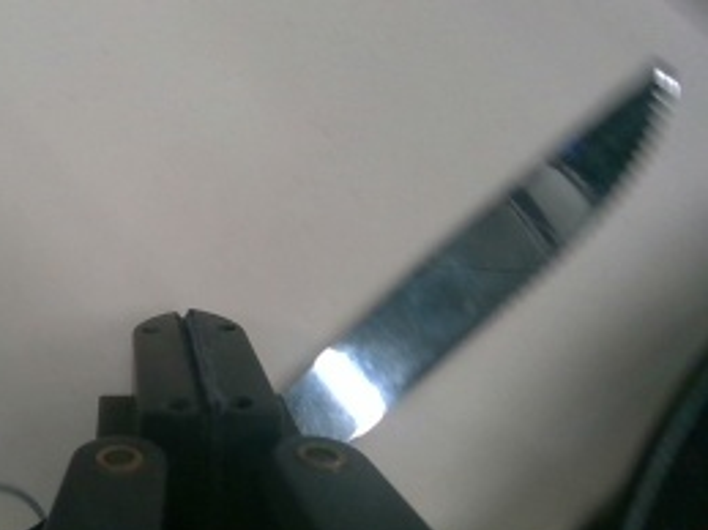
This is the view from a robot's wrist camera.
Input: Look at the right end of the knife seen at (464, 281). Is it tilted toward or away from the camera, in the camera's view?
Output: Away from the camera
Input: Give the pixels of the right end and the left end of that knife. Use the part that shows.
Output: (682, 79) and (305, 431)
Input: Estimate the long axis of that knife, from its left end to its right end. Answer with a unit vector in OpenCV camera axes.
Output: x=0.67, y=-0.67, z=0.31
